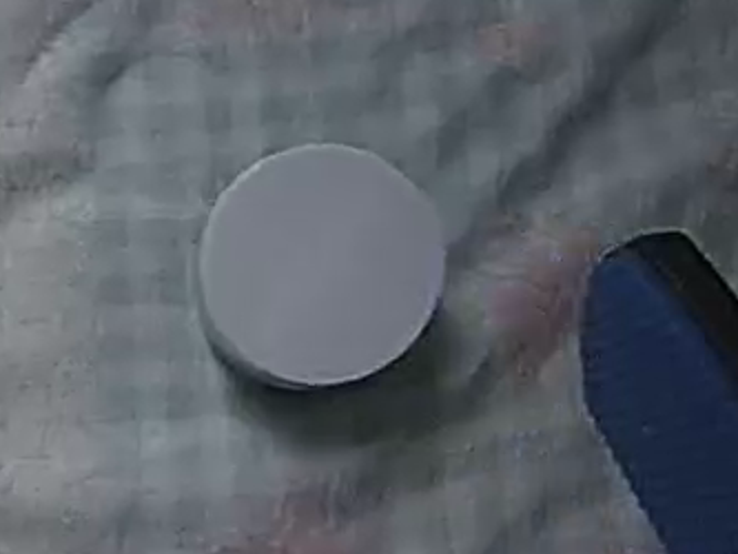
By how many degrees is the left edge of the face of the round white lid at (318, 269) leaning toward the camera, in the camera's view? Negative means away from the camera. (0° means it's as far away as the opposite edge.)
6
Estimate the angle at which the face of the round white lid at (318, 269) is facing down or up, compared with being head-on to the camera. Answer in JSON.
{"direction": "up", "degrees": 7}
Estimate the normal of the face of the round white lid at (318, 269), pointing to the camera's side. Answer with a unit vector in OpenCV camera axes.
[0.15, -0.12, -0.98]
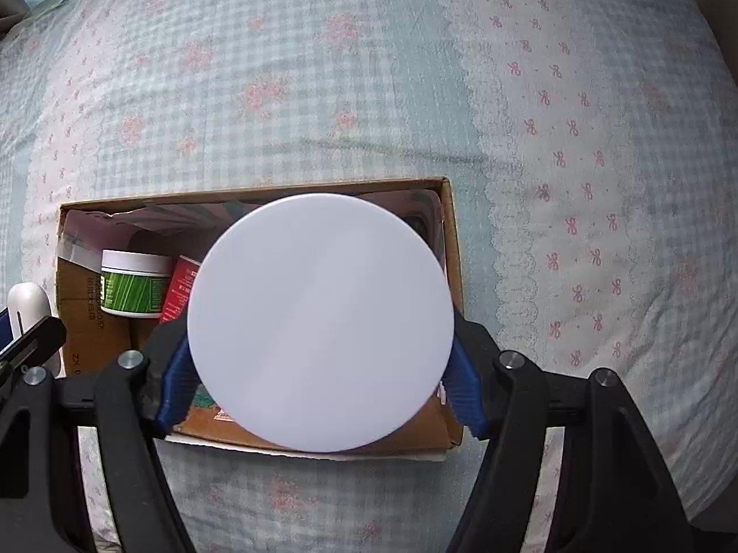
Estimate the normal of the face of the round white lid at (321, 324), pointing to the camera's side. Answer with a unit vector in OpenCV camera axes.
[0.10, -0.06, -0.99]
